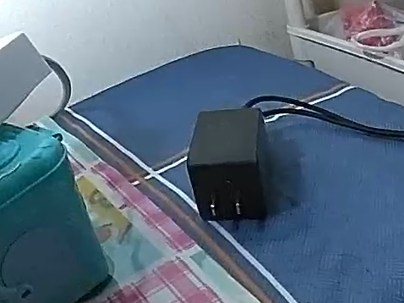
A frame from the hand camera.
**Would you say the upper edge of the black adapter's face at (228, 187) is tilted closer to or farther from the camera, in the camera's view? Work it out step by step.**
Normal (right, down, forward): [-0.10, 0.47, -0.87]
Result: Closer

